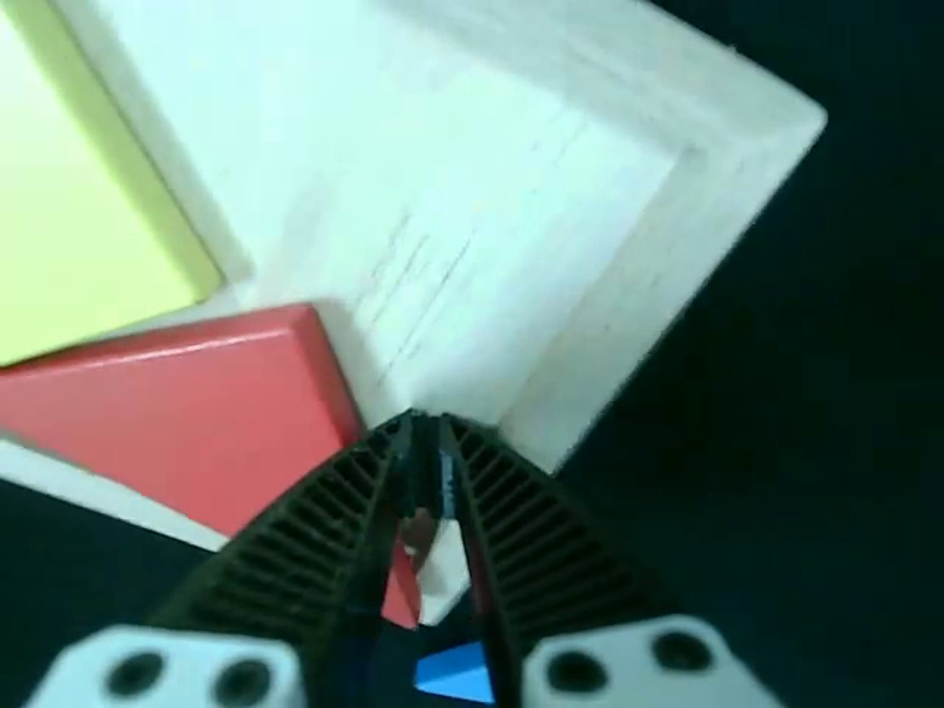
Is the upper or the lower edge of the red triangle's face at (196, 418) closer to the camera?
The upper edge
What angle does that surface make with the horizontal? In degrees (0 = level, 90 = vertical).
2 deg
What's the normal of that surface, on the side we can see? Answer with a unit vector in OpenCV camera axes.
(-0.05, 0.59, -0.81)
